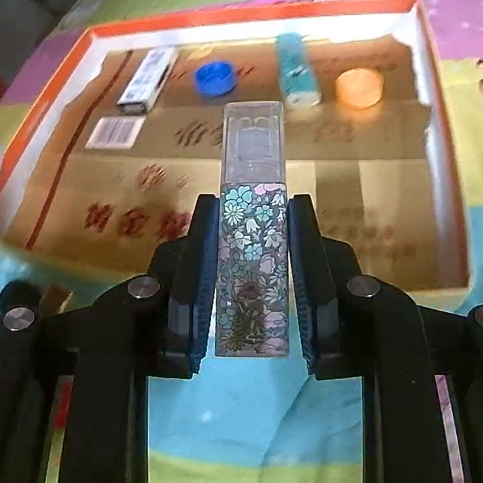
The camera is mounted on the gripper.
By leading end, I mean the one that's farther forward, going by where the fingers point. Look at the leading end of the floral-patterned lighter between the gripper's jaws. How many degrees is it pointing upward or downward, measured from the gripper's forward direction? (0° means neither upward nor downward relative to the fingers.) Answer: Upward by 40 degrees.
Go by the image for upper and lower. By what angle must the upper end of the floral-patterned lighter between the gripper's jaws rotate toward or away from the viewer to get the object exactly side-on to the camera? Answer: Turn it toward the viewer by 19 degrees.
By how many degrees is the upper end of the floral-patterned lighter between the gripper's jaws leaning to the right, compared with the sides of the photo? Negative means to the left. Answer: -1
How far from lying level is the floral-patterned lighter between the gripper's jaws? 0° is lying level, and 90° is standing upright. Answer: 12 degrees.
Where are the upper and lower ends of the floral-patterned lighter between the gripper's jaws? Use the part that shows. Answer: x=250, y=102 and x=252, y=356
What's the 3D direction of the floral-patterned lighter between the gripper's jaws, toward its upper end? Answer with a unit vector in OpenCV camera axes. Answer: (0.00, -0.96, 0.27)
